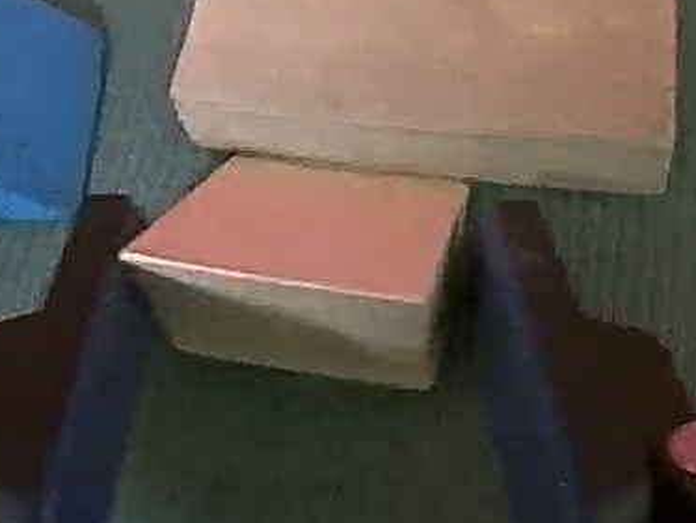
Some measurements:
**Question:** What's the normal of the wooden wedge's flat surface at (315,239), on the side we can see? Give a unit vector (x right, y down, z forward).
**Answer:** [0.08, -0.84, -0.54]

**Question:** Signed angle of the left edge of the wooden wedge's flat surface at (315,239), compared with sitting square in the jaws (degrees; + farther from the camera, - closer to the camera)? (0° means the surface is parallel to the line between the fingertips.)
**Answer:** -3

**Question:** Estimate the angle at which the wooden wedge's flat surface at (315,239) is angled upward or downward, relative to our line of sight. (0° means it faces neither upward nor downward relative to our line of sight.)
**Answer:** Up by 58 degrees.

